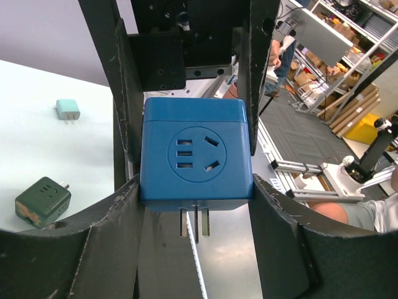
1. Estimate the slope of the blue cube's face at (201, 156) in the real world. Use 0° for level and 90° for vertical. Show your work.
Normal (right, down, forward): (0.03, -0.38, -0.92)
Up: (0.45, -0.64, -0.62)
Result: 34°.
